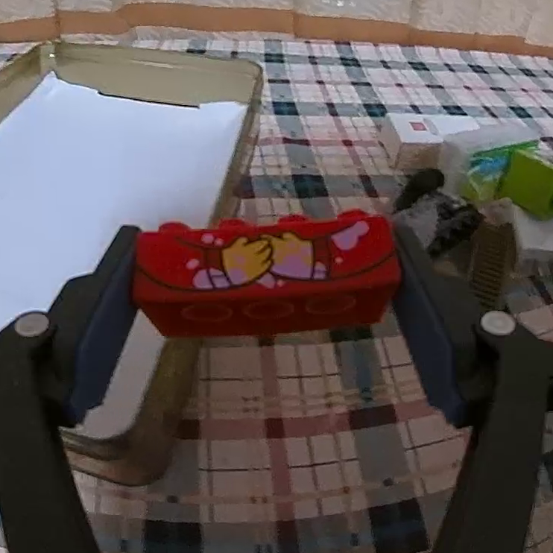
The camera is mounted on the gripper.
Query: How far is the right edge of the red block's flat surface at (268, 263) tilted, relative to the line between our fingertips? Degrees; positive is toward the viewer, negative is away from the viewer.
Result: 3
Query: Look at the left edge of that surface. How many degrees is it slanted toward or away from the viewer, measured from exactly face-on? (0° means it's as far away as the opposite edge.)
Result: 2 degrees away from the viewer.
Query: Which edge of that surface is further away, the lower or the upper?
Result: The upper edge.
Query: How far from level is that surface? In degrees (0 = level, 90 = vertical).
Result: 17 degrees.
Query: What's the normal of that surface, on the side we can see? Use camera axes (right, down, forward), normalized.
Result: (-0.01, -0.41, -0.91)
